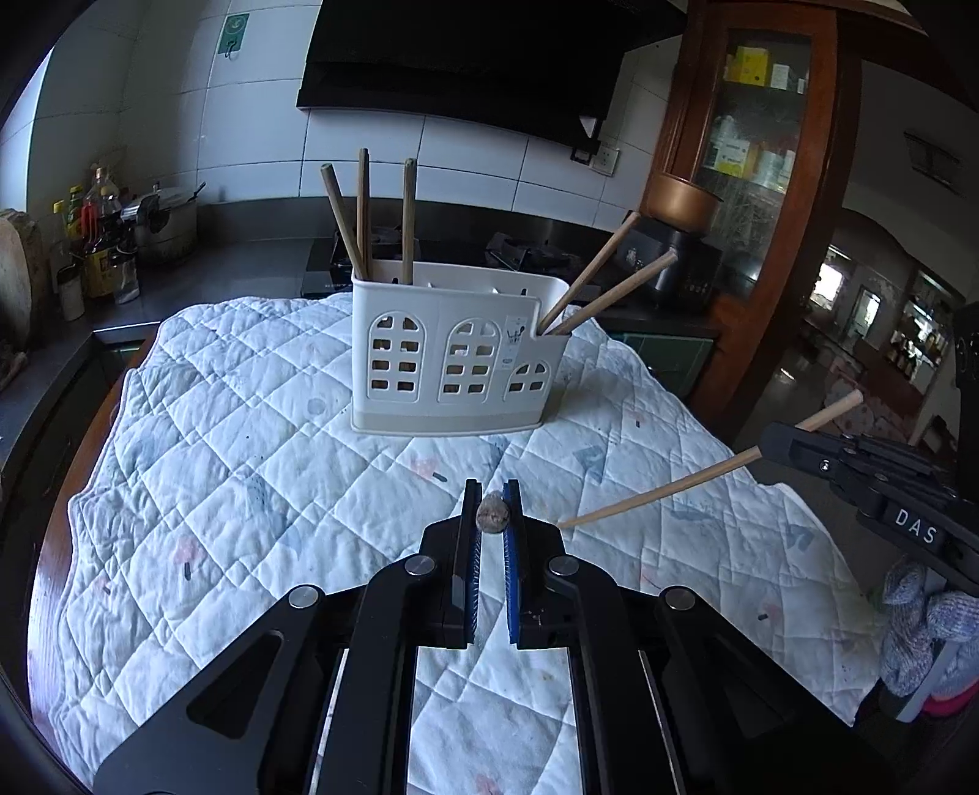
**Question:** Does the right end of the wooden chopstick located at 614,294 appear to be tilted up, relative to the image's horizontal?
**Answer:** Yes.

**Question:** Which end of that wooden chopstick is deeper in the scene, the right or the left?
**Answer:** Left.

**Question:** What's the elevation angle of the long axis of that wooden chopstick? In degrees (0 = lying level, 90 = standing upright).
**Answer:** 55°.

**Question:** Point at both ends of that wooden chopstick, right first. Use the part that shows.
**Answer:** 677,253 and 551,336

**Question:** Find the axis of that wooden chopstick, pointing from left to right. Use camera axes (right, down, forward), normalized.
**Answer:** [0.68, -0.43, -0.60]

